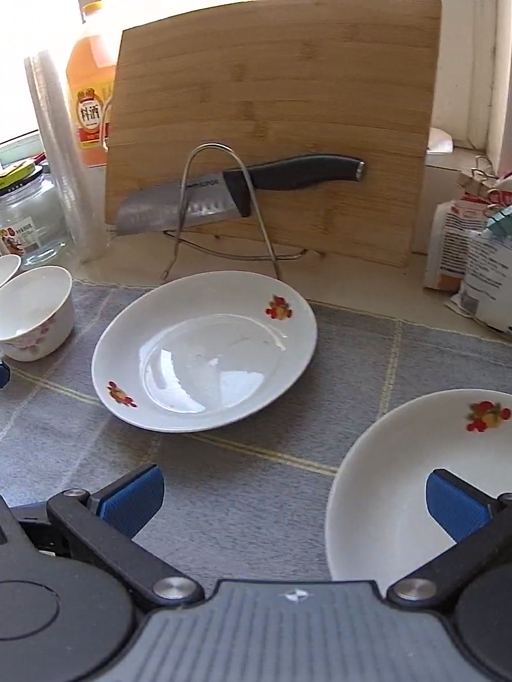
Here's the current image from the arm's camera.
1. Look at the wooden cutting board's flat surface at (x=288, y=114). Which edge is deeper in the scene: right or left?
Left.
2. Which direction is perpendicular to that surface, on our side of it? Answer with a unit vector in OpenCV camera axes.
(-0.47, 0.32, -0.82)
